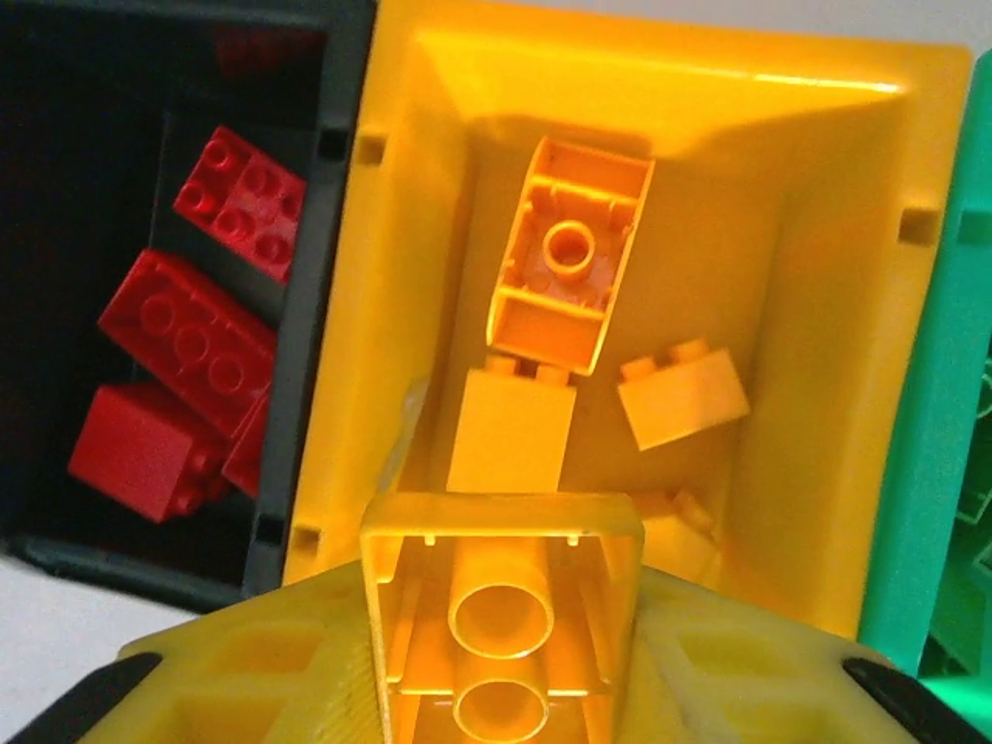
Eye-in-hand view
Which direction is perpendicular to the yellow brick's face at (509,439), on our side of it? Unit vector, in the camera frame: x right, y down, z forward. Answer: [-0.11, 0.04, -0.99]
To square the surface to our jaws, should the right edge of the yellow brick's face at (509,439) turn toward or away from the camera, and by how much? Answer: turn it away from the camera by 6 degrees
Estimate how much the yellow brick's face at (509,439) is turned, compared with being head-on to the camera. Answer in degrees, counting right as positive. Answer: -5
